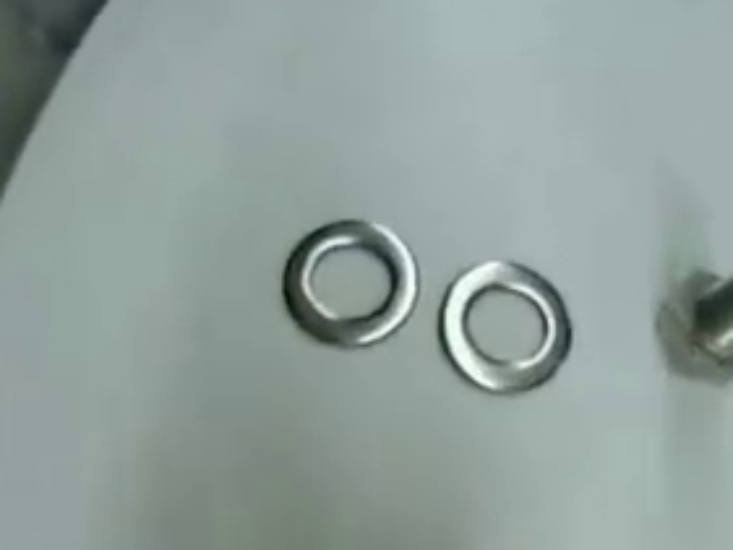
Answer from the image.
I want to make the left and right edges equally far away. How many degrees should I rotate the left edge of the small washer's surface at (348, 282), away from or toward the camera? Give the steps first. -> Normal (right, down, forward): x=0.01, y=-0.43, z=-0.90
Result: turn it 2 degrees toward the camera
